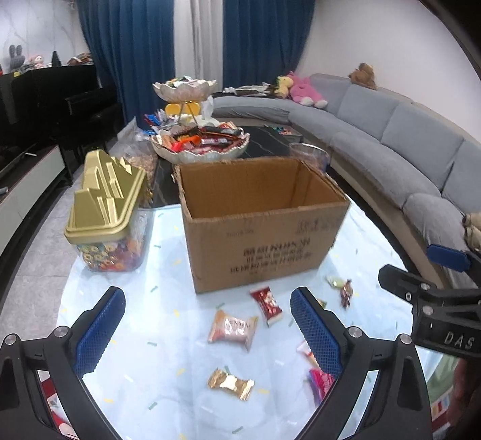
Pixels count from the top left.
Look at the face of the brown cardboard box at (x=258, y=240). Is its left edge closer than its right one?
Yes.
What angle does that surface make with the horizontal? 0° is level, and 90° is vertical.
90 degrees.
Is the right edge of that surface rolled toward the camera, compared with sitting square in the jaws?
No.
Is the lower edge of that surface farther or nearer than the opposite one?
Farther.
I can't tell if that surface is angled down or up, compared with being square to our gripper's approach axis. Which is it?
Down.
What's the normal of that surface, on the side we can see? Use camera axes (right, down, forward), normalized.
(0.28, 0.64, -0.72)
